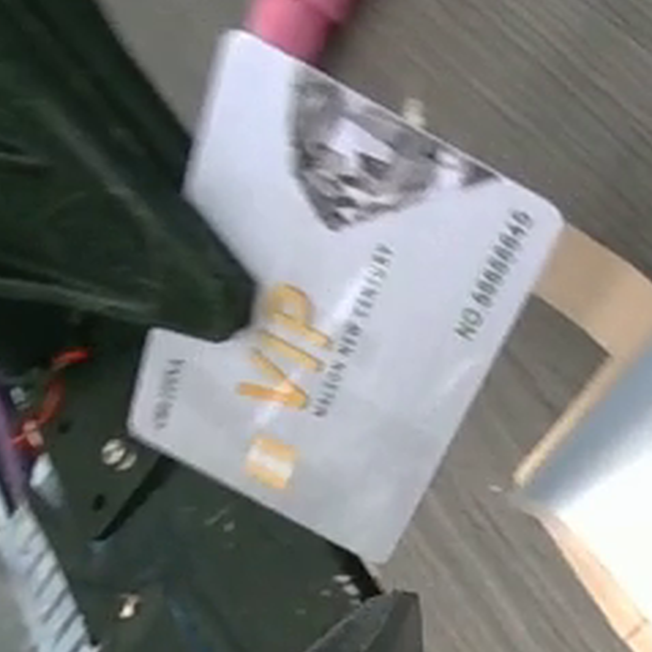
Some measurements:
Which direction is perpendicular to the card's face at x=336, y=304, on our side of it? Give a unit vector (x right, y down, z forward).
x=-0.38, y=0.42, z=-0.82
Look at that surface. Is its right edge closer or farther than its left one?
closer
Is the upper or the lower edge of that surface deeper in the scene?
the lower edge
